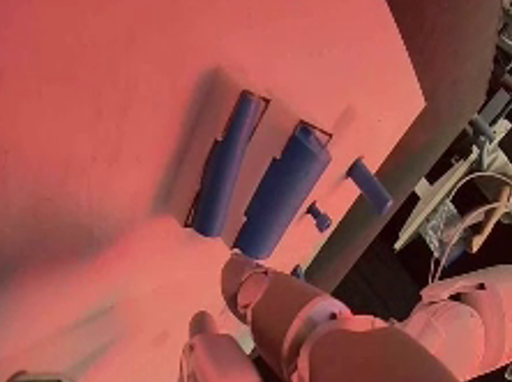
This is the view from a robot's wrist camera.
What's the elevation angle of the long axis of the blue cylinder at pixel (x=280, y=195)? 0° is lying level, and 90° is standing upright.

0°.

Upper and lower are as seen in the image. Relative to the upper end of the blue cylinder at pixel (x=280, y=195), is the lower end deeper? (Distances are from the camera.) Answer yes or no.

Yes.

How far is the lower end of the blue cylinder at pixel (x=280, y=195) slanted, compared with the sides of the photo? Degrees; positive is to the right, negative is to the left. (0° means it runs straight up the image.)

-31

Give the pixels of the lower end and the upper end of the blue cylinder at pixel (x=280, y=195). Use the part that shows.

(x=246, y=254) and (x=317, y=135)

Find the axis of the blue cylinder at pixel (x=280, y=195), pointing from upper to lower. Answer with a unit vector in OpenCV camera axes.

x=-0.51, y=0.77, z=0.38

